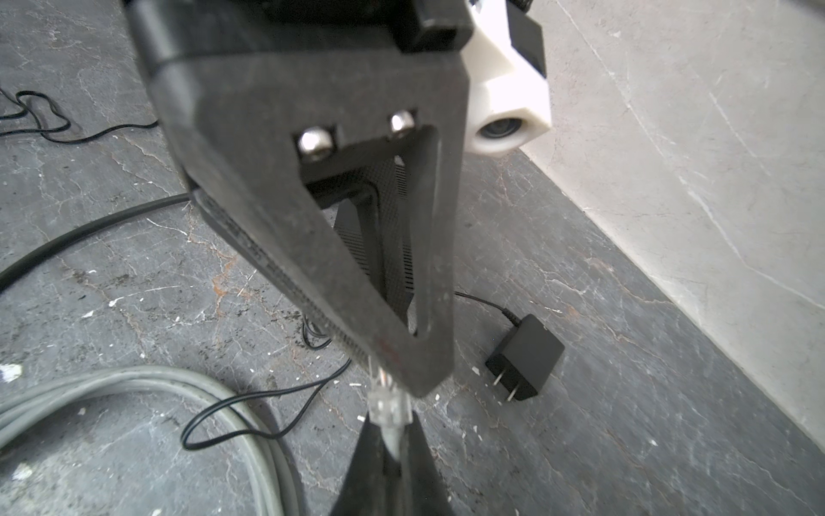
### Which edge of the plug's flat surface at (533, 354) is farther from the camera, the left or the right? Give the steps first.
Normal (right, down, forward): x=0.29, y=-0.56, z=-0.77
Result: The right edge.

